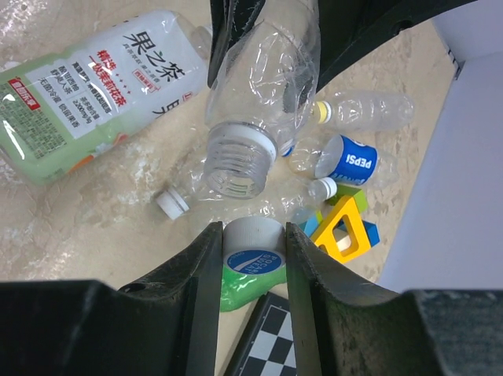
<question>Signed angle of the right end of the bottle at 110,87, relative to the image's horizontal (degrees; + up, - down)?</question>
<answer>31</answer>
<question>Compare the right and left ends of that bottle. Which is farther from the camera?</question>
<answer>Right.</answer>
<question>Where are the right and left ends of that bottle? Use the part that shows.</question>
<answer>207,29 and 0,154</answer>
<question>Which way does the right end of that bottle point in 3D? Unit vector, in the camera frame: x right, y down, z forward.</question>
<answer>[0.64, -0.64, 0.42]</answer>
